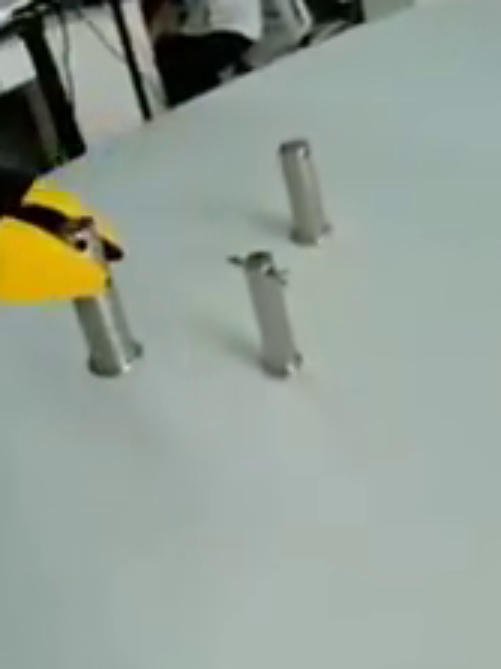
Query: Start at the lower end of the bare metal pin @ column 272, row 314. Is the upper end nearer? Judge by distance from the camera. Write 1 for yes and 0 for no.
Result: 1
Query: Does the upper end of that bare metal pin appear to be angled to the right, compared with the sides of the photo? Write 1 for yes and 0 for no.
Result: 0
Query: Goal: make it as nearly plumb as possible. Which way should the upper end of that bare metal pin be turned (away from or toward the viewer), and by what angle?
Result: Turn it away from the viewer by 2°.
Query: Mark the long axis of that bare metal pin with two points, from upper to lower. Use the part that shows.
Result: column 259, row 251 and column 284, row 377
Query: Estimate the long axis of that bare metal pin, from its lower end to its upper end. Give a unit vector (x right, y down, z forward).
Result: x=-0.18, y=-0.76, z=-0.62
